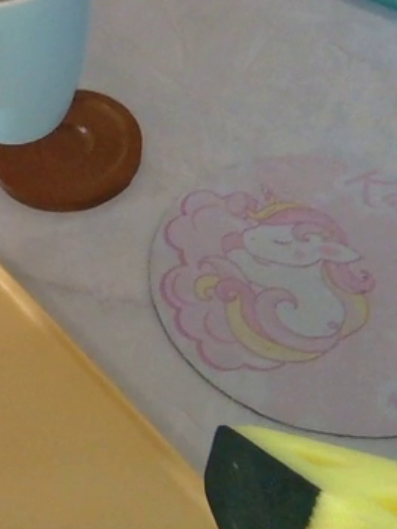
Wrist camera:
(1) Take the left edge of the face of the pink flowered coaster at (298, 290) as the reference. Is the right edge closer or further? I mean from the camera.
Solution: Further
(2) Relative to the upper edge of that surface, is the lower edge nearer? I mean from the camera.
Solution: Yes
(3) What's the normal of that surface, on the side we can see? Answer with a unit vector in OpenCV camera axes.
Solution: [0.12, -0.50, -0.86]
